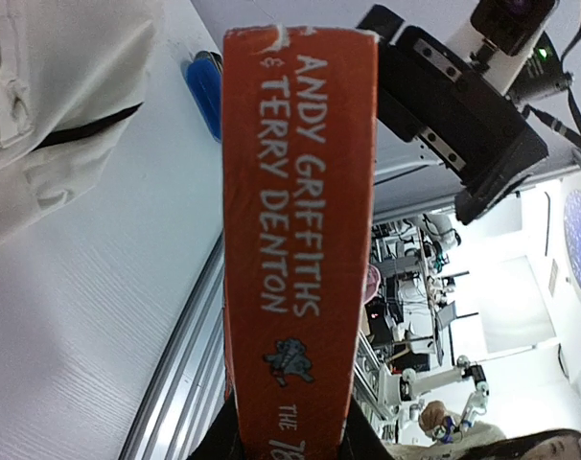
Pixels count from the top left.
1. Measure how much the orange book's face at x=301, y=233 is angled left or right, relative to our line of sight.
3 degrees left
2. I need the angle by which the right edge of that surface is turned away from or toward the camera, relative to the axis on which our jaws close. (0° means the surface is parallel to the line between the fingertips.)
4 degrees toward
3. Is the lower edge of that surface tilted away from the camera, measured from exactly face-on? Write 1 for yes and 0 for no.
1
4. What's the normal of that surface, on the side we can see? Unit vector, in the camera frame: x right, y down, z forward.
(-0.08, 0.26, -0.96)
